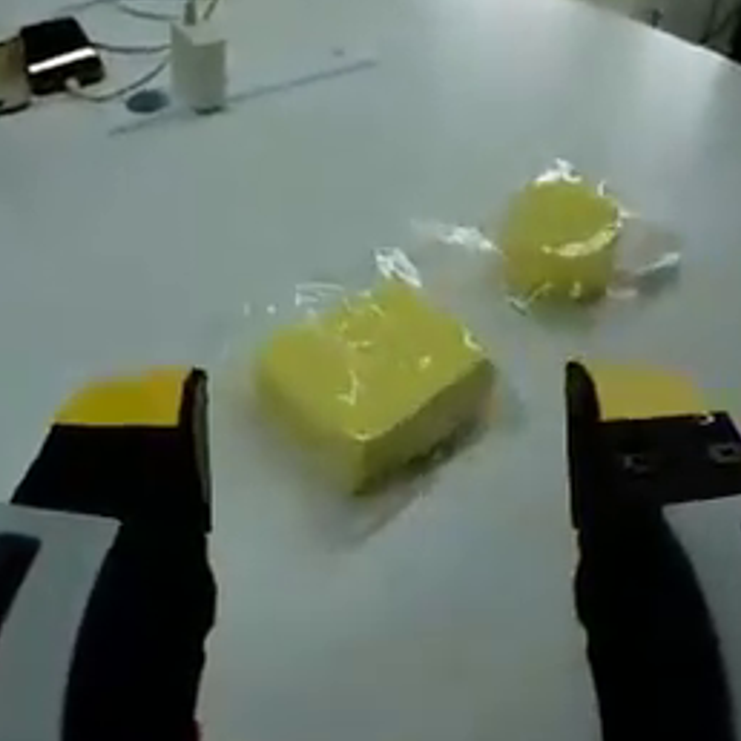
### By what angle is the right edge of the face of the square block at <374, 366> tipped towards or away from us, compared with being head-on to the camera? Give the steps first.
Normal (right, down, forward): [0.07, -0.61, -0.79]
Result: 6 deg away

